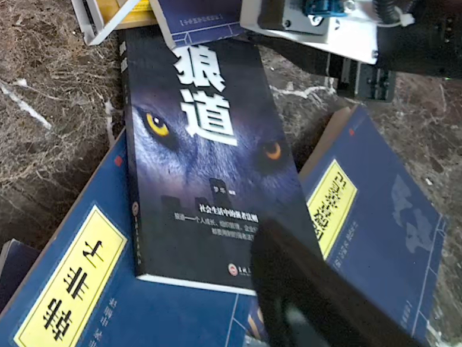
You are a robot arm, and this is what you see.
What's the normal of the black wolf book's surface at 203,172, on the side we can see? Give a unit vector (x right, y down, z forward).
(0.58, -0.40, -0.71)

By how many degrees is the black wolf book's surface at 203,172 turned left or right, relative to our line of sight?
36 deg right

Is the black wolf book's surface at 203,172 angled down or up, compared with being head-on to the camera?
Up

